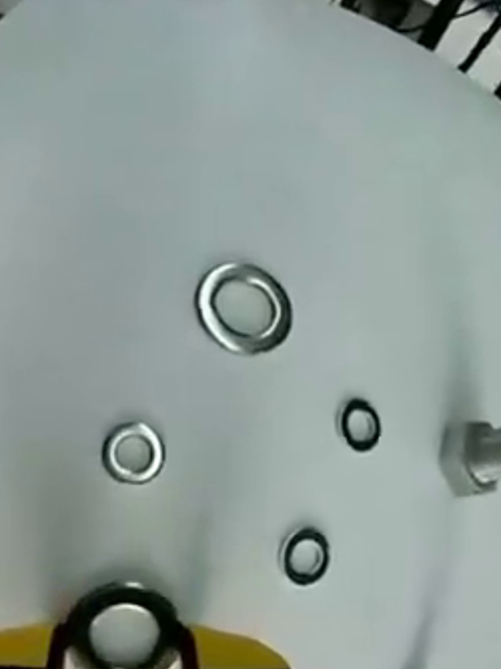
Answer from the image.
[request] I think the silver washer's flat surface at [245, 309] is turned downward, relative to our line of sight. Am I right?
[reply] No.
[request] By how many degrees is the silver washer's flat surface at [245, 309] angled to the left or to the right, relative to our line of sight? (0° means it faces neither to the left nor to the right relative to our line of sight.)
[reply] To the right by 20°.
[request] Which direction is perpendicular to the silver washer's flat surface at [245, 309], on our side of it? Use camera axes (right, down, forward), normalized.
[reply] (0.32, -0.38, -0.87)
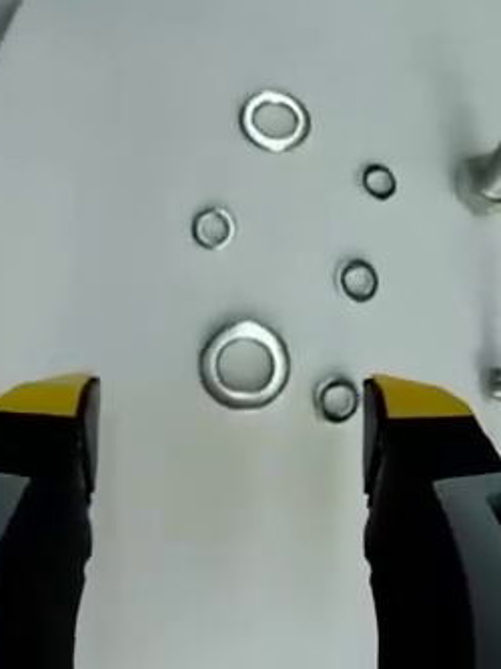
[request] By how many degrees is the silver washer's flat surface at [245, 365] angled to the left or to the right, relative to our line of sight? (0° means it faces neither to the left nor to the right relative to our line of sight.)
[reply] To the right by 3°.
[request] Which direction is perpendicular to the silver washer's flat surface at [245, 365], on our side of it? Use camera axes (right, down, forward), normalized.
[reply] (0.07, -0.12, -0.99)
